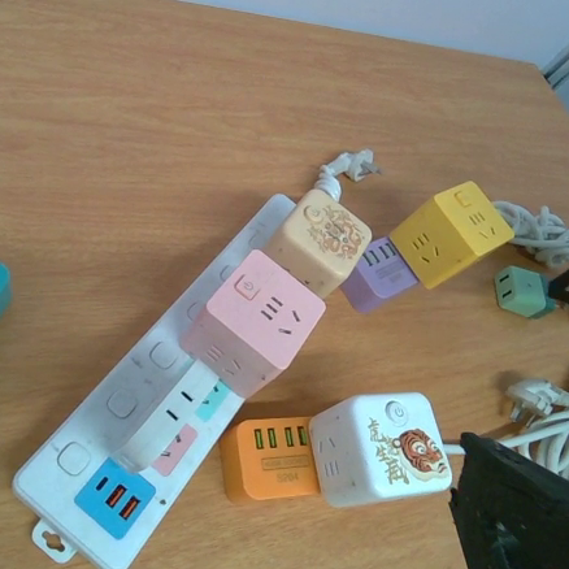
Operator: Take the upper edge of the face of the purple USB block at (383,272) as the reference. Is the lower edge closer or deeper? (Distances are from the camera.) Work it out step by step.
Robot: Normal (right, down, forward): x=0.41, y=-0.45, z=-0.79
Result: Closer
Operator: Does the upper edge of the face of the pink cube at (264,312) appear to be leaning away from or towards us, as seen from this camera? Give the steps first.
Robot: Normal (right, down, forward): x=0.43, y=-0.46, z=-0.78
Result: Away
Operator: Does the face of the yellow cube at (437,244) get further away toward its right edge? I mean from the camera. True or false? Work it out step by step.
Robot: Normal (right, down, forward): x=-0.71, y=0.35, z=-0.61
Result: False
